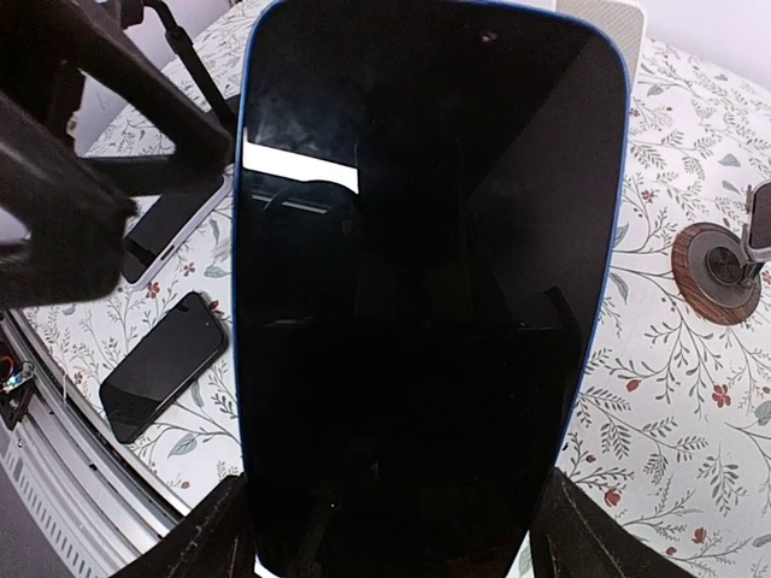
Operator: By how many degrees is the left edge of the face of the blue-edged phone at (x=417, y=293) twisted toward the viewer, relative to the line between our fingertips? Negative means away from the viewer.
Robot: -3
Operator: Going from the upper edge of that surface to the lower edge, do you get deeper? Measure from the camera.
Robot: Yep
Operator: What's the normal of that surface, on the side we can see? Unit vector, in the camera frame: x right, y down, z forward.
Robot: x=-0.06, y=0.26, z=-0.96
